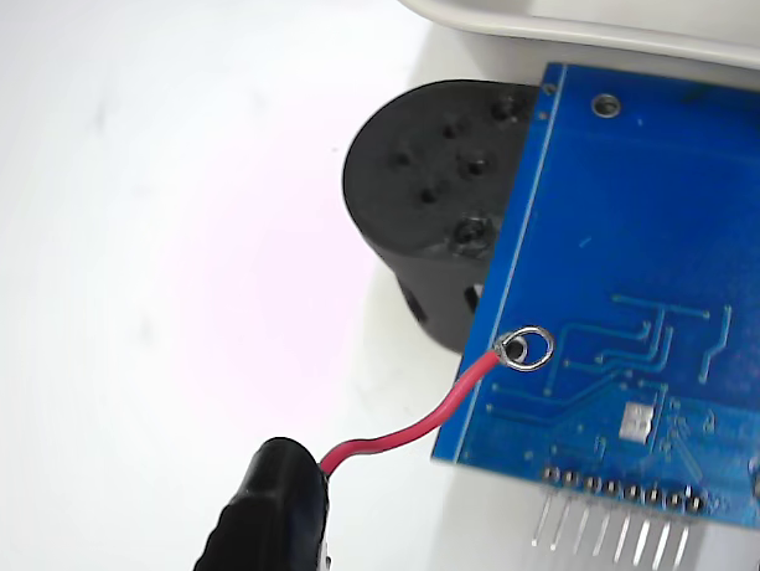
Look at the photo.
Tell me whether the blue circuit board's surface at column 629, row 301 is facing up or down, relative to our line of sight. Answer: Up
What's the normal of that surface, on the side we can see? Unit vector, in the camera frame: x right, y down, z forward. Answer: x=-0.26, y=-0.42, z=-0.87
